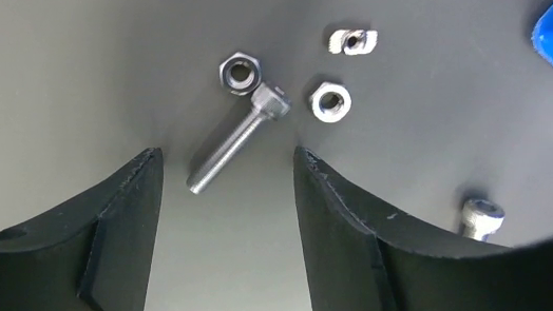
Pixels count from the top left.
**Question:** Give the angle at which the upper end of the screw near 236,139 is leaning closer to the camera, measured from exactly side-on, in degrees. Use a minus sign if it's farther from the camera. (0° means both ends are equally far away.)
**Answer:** 17

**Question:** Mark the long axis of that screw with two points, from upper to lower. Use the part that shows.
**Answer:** 281,90 and 190,190

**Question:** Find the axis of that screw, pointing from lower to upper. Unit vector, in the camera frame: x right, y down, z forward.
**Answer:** [0.67, -0.70, -0.24]

